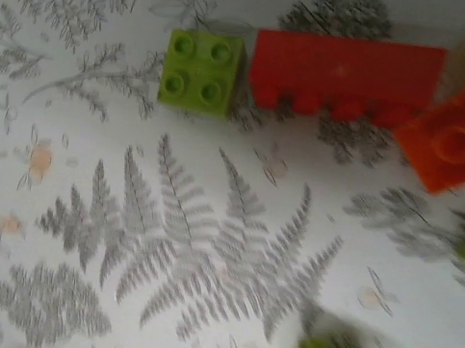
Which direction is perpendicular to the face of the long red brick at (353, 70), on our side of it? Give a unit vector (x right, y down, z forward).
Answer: x=-0.12, y=0.06, z=-0.99
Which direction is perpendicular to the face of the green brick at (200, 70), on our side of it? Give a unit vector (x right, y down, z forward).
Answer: x=-0.10, y=0.00, z=-0.99
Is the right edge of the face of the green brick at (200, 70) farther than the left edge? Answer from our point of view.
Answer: No
